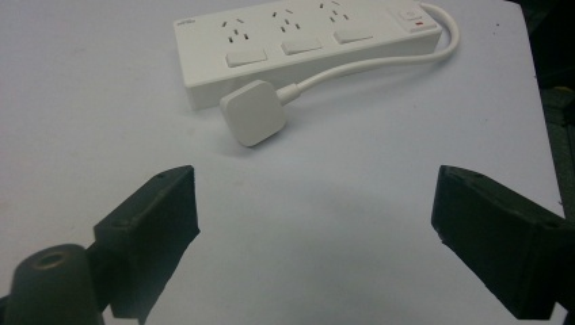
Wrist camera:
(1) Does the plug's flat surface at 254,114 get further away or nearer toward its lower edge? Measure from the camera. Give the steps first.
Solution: Normal (right, down, forward): x=0.42, y=0.35, z=-0.83
Result: further away
